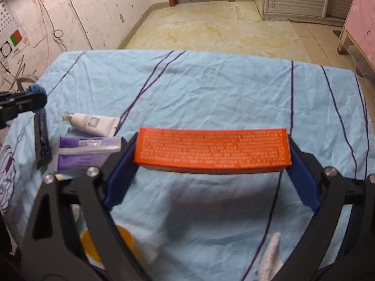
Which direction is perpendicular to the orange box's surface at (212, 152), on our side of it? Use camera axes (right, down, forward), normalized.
[-0.14, -0.34, -0.93]
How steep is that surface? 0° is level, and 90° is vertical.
6 deg
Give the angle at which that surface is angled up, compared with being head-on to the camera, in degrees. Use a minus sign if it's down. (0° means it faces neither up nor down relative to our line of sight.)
16
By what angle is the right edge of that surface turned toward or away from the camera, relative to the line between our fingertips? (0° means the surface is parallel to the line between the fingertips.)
1 deg toward the camera
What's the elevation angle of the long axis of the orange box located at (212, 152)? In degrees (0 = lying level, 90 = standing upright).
5 deg
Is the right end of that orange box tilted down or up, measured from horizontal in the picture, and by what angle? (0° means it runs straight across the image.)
1 deg up
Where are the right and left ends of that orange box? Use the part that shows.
(290, 147) and (134, 149)
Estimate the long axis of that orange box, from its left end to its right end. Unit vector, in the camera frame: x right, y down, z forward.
[0.99, 0.01, -0.15]
